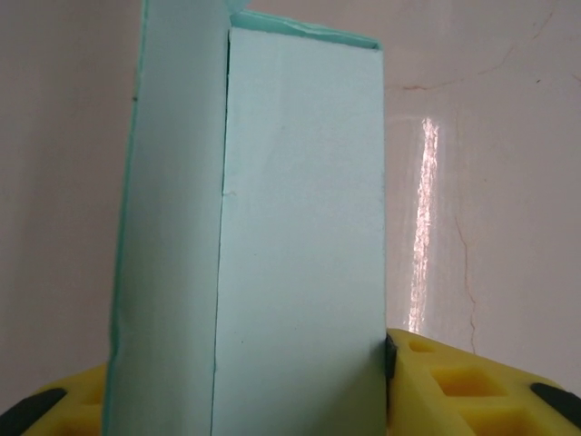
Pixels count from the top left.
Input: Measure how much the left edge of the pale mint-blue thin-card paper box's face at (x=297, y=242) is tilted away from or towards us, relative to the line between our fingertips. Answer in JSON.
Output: {"direction": "towards", "degrees": 13}
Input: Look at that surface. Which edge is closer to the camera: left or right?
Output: the left edge
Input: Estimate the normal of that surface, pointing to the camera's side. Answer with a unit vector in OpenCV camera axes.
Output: (0.20, -0.15, -0.97)
